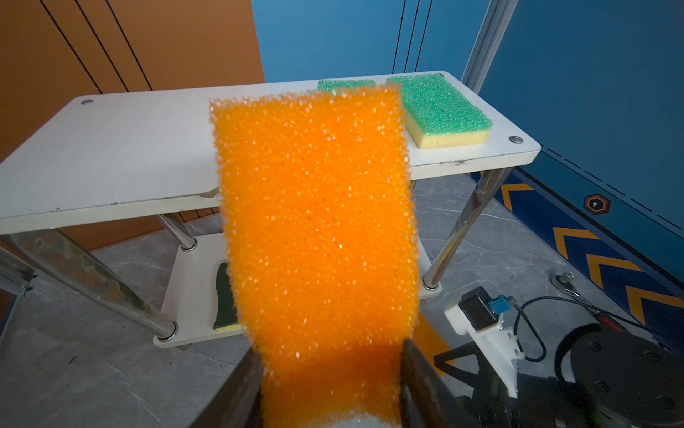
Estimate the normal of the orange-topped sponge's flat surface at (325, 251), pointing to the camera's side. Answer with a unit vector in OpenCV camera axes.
[0.14, -0.03, -0.99]
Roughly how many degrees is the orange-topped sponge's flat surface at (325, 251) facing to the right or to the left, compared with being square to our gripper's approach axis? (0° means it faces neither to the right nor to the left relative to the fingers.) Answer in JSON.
{"direction": "right", "degrees": 6}
